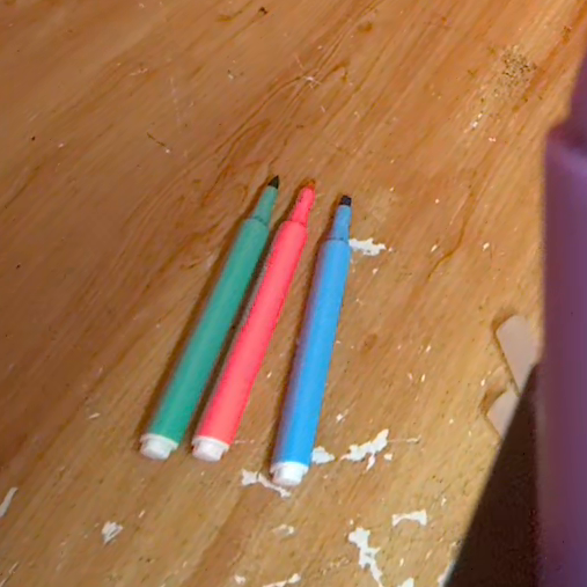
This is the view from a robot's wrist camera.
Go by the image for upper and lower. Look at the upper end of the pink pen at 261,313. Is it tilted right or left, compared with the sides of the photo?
Right.
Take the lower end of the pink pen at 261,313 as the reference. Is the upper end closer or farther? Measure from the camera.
Farther.
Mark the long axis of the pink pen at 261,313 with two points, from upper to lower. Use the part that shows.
310,185 and 206,461
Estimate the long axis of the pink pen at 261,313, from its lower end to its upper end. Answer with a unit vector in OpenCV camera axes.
(0.28, -0.90, 0.34)
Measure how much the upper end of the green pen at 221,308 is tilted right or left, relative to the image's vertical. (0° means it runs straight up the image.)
Right by 23 degrees.
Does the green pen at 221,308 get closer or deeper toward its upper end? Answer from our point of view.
Deeper.
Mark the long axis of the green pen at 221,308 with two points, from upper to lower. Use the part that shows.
277,178 and 156,460
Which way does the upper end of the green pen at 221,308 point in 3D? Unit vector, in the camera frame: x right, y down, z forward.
(0.31, -0.90, 0.31)
